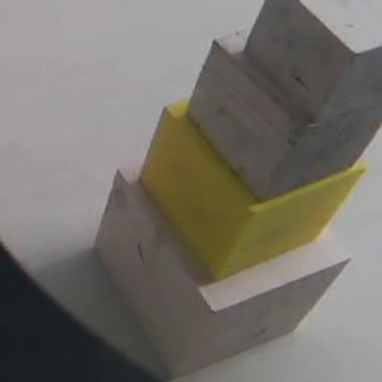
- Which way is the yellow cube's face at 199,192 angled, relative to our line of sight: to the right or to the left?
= Left.
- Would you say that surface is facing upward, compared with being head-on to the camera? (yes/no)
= No.
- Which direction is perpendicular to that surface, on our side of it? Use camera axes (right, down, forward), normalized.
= (-0.79, 0.35, -0.50)
